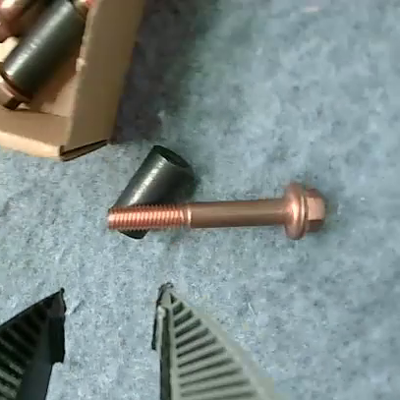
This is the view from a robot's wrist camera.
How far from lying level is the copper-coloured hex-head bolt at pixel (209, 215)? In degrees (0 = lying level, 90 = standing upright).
9 deg

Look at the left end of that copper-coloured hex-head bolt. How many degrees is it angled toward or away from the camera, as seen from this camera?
4 deg toward

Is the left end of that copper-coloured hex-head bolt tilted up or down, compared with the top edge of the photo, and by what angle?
2 deg down

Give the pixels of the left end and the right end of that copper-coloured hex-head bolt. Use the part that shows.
(108, 218) and (324, 211)

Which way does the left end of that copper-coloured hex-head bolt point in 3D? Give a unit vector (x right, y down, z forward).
[-1.00, 0.03, -0.04]

